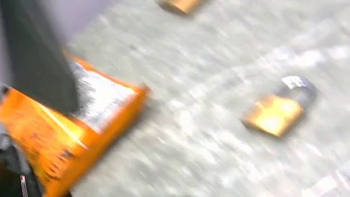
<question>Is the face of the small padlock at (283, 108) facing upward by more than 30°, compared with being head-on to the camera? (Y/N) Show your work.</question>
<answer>Normal (right, down, forward): (-0.36, -0.70, -0.61)
Result: Y</answer>
